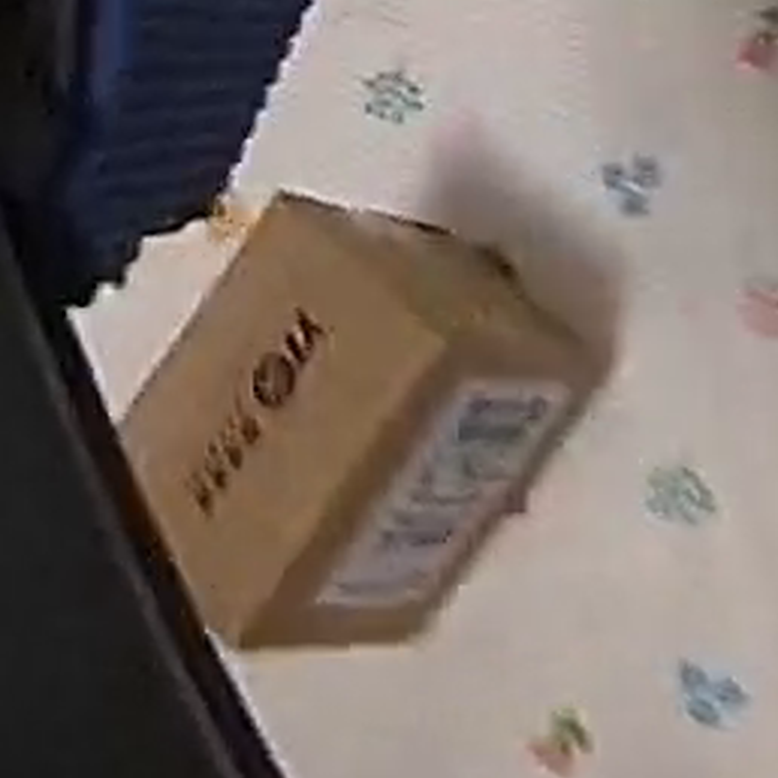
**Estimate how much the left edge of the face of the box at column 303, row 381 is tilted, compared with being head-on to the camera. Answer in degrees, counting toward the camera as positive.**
-36

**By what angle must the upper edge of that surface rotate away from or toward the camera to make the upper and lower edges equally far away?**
turn it 2 degrees toward the camera

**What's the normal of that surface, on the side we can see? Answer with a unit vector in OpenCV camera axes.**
[-0.56, -0.02, -0.83]

